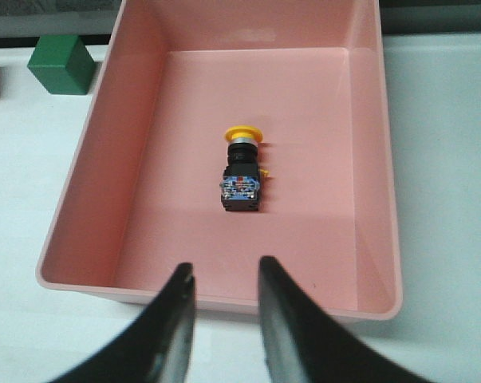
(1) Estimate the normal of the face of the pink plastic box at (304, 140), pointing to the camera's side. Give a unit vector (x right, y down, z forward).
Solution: [-0.09, -0.44, -0.89]
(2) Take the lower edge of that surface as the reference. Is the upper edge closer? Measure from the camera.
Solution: No
